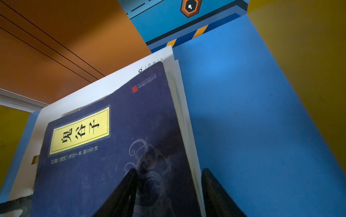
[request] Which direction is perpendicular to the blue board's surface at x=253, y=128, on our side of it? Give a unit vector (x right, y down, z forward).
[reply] x=-0.37, y=-0.34, z=-0.87
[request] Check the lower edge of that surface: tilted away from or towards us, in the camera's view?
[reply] towards
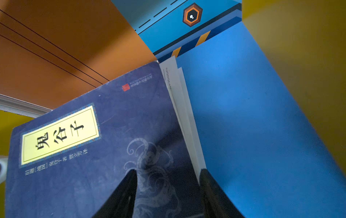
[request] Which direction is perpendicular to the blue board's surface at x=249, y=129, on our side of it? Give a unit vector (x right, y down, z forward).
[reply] x=-0.46, y=-0.34, z=-0.82
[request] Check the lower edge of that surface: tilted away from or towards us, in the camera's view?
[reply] towards
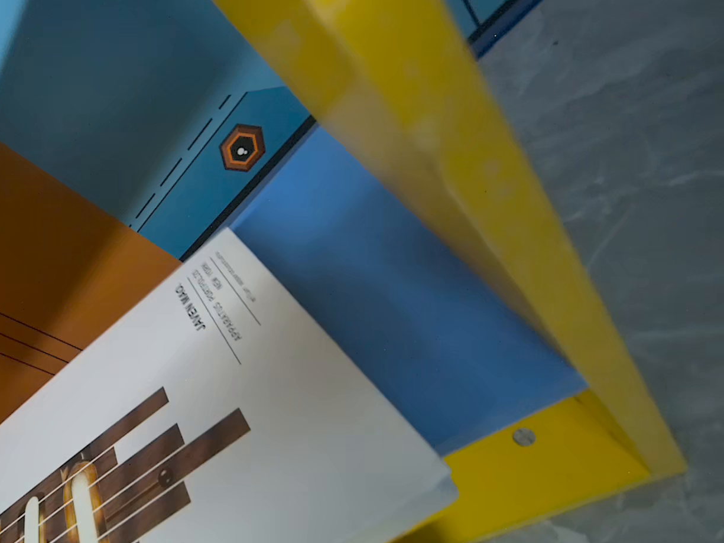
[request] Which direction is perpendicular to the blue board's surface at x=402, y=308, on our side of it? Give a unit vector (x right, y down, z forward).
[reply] x=-0.49, y=-0.45, z=-0.75
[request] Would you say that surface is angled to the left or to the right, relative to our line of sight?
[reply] left
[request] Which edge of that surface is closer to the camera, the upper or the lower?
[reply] lower
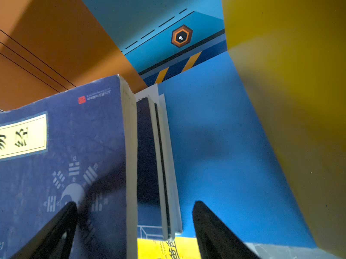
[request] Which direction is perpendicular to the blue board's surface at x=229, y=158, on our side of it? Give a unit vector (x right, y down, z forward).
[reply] x=-0.37, y=-0.39, z=-0.84
